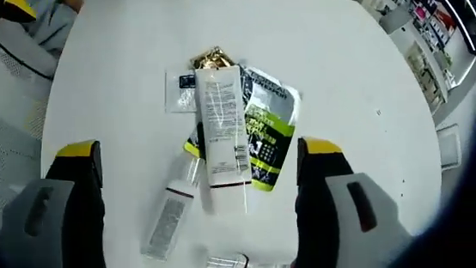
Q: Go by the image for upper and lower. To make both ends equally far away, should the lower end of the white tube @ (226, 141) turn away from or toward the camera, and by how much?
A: Turn it away from the camera by 22 degrees
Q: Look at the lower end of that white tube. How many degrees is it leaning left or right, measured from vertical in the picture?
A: Right by 7 degrees
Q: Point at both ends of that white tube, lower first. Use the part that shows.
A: (234, 213) and (215, 67)
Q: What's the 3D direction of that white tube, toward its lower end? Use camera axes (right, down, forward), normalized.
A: x=0.17, y=0.92, z=-0.34
